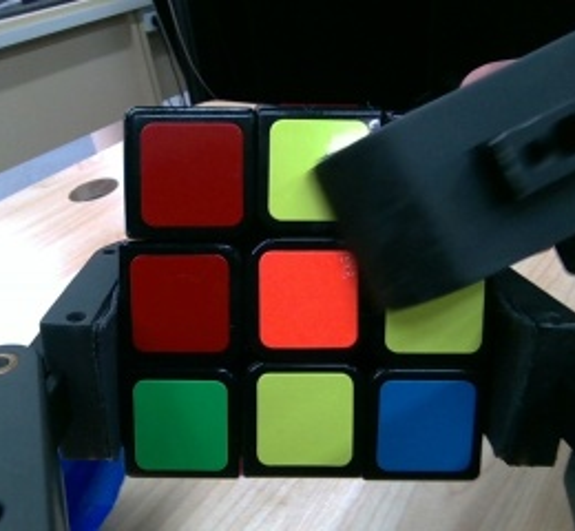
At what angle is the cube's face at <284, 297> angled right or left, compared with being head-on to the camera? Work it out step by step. Normal (right, down, forward): (0.04, 0.15, -0.99)
Result: 2 degrees right
